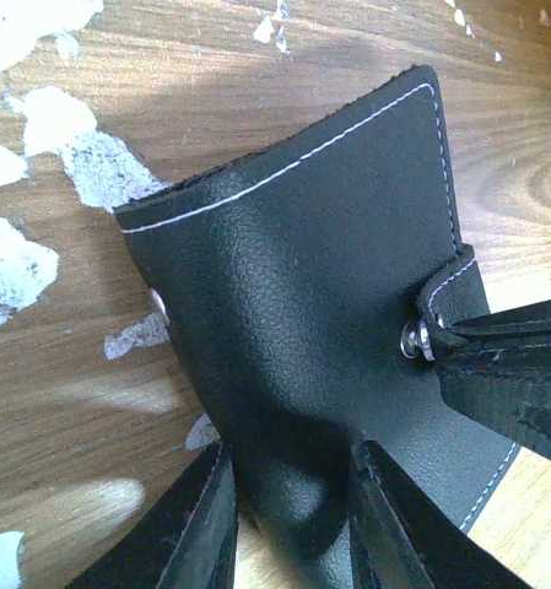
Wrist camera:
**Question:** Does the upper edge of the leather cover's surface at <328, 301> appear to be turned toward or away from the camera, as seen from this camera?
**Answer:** toward

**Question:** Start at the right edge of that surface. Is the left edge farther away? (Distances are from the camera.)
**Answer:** no

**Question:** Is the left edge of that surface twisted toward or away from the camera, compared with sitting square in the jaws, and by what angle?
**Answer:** toward by 41°

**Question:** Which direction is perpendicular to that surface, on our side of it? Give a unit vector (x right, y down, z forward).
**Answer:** [0.63, 0.12, -0.77]

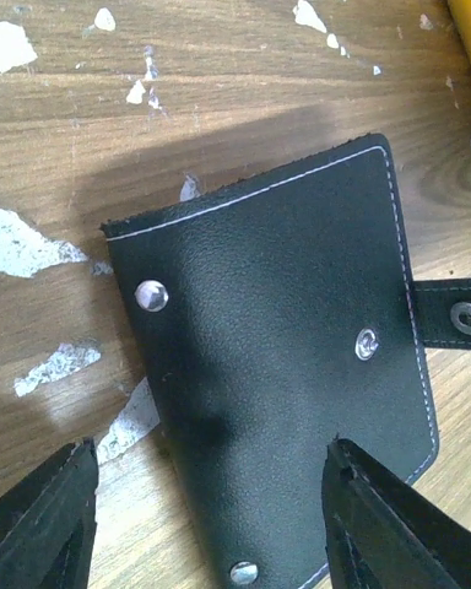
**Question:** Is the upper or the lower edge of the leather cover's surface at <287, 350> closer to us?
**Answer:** upper

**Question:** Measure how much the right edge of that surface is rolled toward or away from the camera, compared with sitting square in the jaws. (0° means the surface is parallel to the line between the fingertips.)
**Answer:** away by 31°

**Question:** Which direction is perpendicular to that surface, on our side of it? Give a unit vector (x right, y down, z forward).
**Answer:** [0.56, 0.10, -0.82]

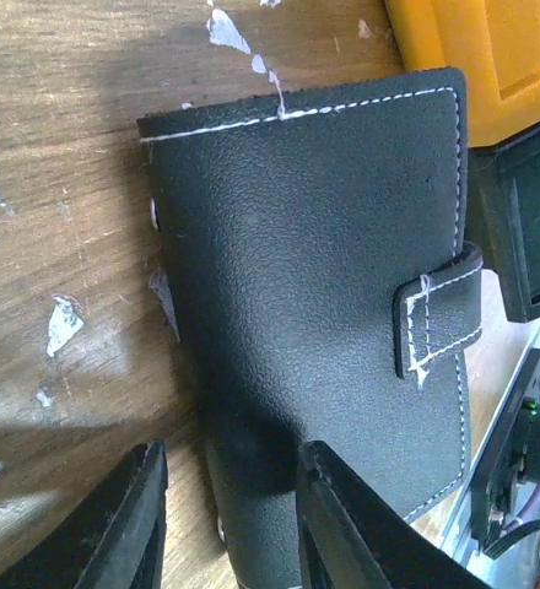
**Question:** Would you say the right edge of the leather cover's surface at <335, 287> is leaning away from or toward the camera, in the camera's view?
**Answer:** away

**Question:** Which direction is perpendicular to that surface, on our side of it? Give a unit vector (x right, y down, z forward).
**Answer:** [0.56, 0.23, -0.80]

